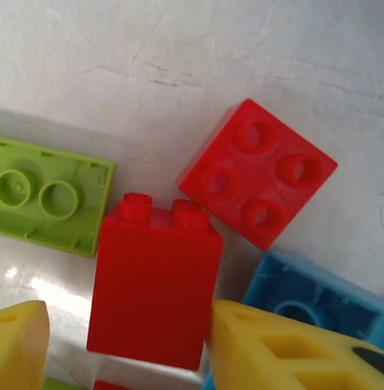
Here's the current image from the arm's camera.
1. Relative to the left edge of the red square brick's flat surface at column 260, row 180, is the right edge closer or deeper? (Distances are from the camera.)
deeper
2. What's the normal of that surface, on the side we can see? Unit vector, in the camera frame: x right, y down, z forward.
[0.13, 0.15, -0.98]
